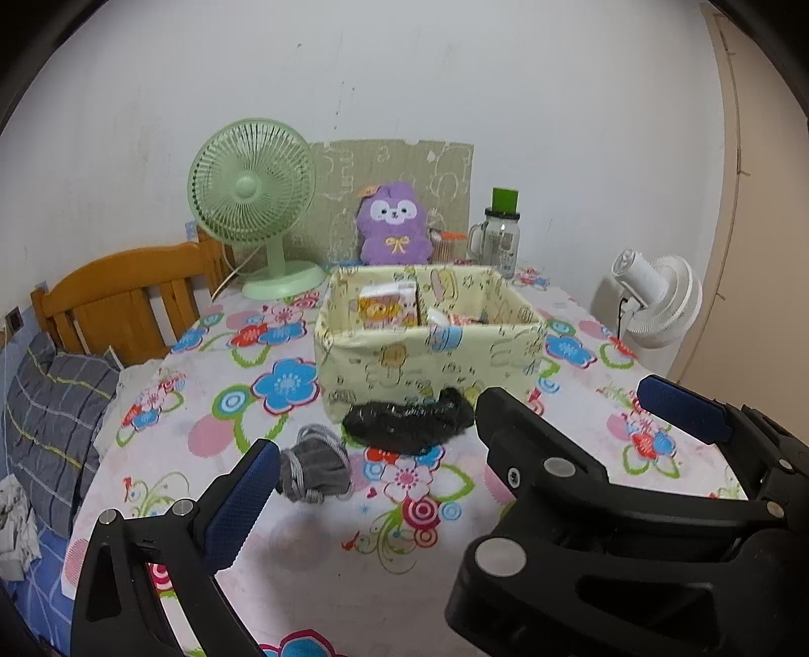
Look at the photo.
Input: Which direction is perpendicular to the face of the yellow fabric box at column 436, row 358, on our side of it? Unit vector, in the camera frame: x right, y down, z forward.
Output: (0.13, 0.50, -0.86)
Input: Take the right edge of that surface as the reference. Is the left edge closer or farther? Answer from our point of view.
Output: closer
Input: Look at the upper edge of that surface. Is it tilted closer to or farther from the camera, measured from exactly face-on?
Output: closer
